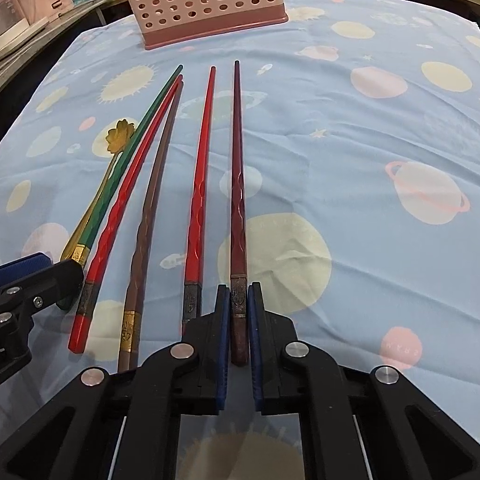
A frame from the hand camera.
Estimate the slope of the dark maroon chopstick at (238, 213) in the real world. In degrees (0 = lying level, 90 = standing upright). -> 1 degree
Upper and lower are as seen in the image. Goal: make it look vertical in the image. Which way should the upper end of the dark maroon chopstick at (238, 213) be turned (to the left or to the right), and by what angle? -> 0 degrees
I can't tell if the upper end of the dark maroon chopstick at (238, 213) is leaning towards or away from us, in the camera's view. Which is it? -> Away
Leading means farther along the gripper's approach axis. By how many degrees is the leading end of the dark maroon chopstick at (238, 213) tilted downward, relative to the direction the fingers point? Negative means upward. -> -43
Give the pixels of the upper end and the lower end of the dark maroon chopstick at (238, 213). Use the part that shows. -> (236, 60) and (239, 366)
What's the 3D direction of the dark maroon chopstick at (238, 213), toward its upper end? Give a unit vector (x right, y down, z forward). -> x=-0.01, y=-0.87, z=0.49
